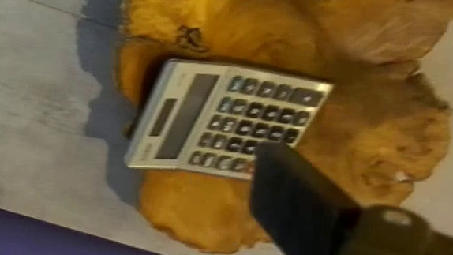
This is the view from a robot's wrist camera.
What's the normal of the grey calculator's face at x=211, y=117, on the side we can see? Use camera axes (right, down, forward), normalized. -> (0.44, 0.57, -0.70)
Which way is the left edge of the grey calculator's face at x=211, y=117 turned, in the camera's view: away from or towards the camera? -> Towards
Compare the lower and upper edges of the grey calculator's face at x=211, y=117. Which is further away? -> Lower
